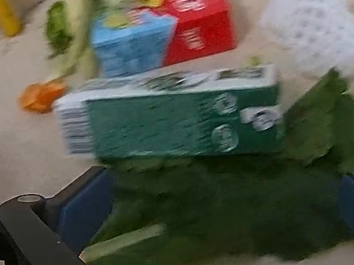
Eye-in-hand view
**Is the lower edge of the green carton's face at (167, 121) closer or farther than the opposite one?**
farther

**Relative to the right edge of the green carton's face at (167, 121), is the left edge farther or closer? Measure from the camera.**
farther

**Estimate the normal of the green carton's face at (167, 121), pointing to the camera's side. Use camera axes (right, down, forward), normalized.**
x=-0.24, y=0.33, z=-0.91

